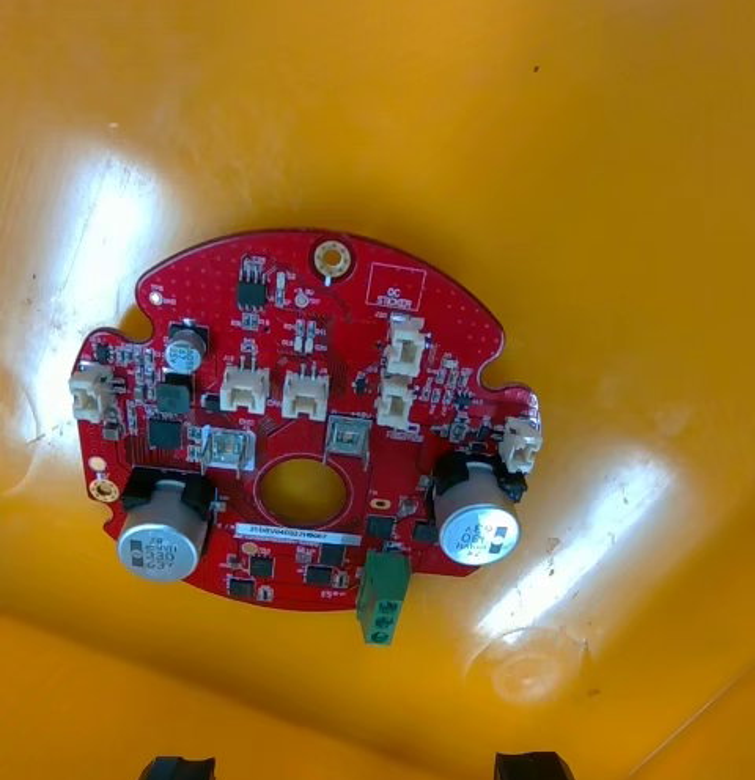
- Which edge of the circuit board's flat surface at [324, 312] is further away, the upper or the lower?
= Lower.
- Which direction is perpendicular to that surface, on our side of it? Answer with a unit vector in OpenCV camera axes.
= (0.04, 0.47, -0.88)
